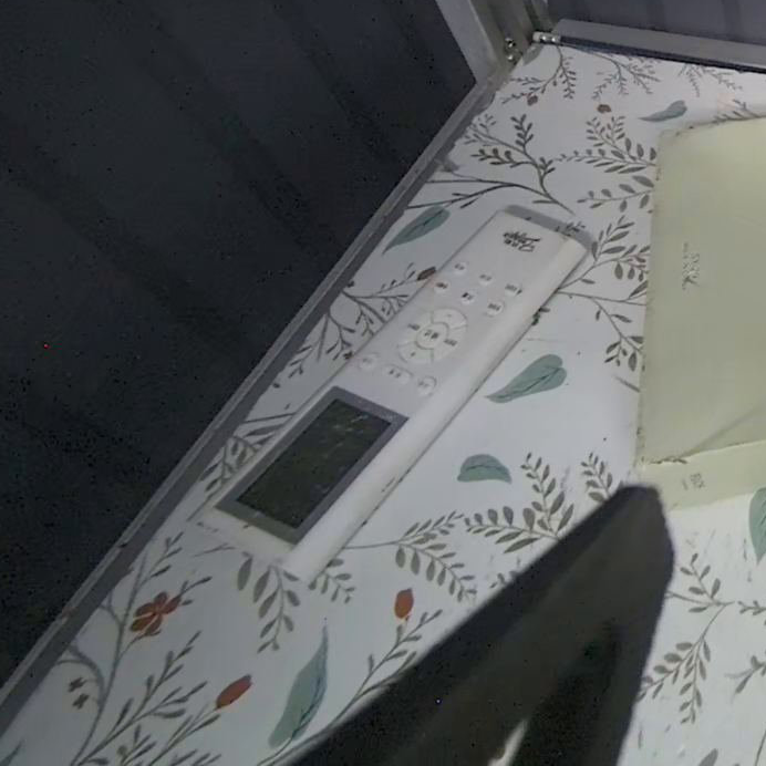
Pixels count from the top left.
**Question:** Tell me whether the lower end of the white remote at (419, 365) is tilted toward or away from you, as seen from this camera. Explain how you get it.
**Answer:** Ends: lower (245, 551); upper (553, 221)
Axis, upper to lower (right, down, forward): [-0.62, 0.77, -0.15]
Result: toward me

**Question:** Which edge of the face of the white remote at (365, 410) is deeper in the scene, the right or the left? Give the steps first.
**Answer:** Normal (right, down, forward): [-0.41, -0.47, -0.78]
Result: the left edge

